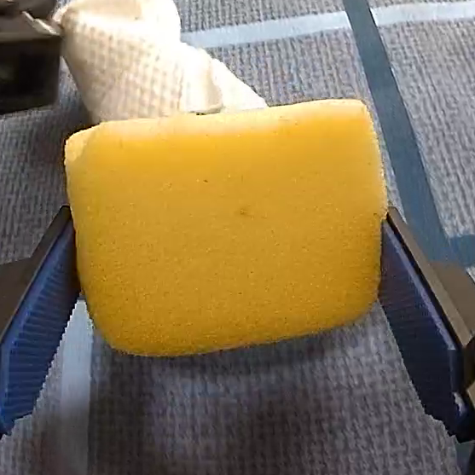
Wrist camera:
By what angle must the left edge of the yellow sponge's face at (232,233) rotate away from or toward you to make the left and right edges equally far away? Turn it 7° away from me
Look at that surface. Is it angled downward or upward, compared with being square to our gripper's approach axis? Upward
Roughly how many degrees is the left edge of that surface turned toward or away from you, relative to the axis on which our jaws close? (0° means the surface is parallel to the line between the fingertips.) 6° toward me
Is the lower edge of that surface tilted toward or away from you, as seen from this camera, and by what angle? 7° away from me
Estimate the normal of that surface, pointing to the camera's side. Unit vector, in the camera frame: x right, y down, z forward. x=0.14, y=0.13, z=-0.98
